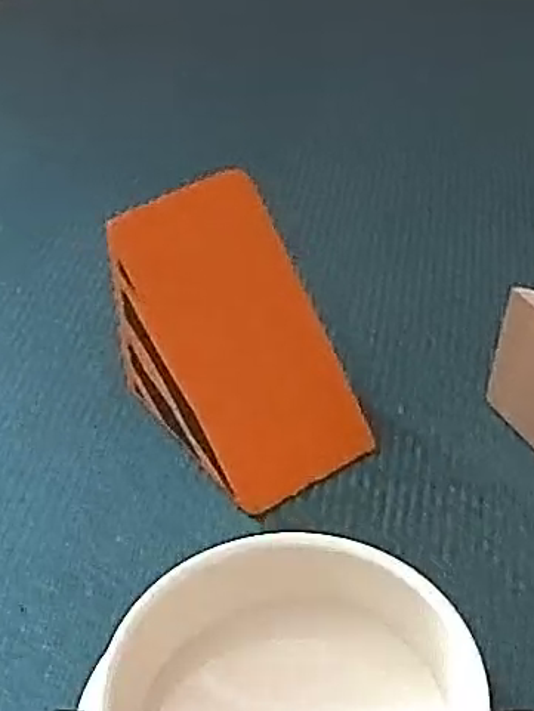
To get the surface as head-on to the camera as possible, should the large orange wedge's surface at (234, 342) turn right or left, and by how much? Turn it left by 18°
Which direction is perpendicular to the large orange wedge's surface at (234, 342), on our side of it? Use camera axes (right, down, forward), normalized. [0.34, -0.10, -0.94]
